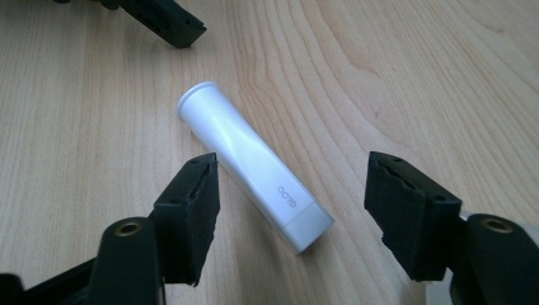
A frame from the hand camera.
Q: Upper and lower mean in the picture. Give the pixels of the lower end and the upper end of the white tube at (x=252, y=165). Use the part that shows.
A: (x=316, y=239) and (x=187, y=91)
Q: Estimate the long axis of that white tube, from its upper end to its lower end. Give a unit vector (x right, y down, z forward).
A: [0.64, 0.70, -0.30]
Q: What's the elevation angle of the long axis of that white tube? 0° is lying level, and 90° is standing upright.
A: 1°.
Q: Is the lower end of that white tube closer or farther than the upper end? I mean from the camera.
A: Closer.
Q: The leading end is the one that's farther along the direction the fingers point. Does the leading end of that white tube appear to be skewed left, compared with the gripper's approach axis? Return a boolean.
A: True
